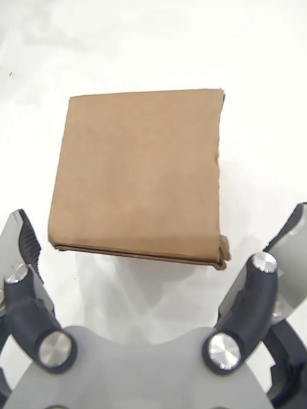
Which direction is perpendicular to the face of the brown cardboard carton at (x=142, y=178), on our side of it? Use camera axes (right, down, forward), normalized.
(-0.11, -0.18, -0.98)
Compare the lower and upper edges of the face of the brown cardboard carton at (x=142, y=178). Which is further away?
the upper edge
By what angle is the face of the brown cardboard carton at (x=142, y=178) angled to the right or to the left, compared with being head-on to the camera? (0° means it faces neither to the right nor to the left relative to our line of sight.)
10° to the left
